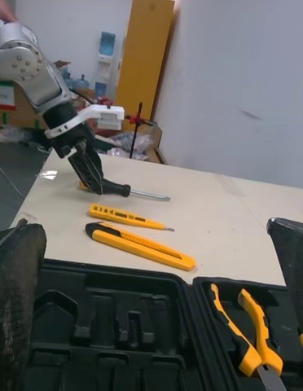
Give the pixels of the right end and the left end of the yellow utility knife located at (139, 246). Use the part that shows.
(194, 266) and (85, 226)
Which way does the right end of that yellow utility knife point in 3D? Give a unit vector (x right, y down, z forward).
x=0.94, y=0.32, z=-0.11
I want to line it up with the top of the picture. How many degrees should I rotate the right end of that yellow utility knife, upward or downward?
turn it up by 20 degrees
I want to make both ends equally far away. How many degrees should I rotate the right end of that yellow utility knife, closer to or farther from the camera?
turn it farther from the camera by 6 degrees
